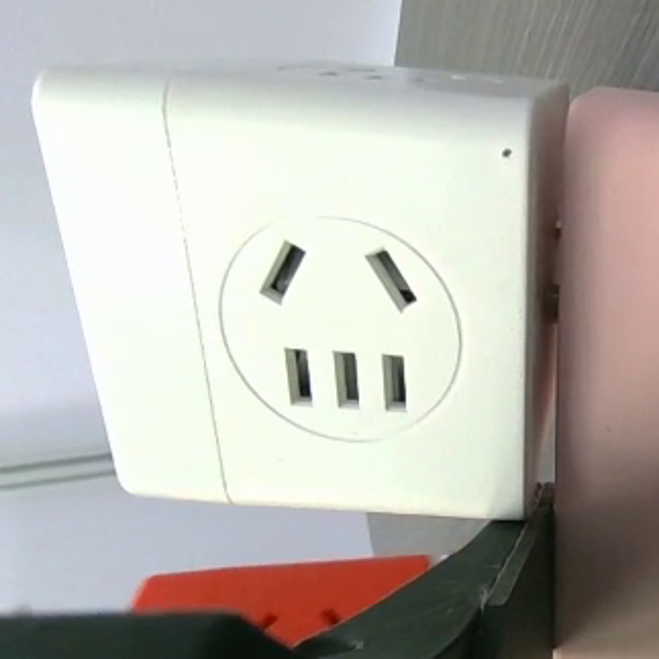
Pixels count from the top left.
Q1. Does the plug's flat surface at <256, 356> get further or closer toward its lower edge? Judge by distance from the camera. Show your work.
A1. Normal (right, down, forward): (-0.33, 0.33, -0.88)
Result: Further.

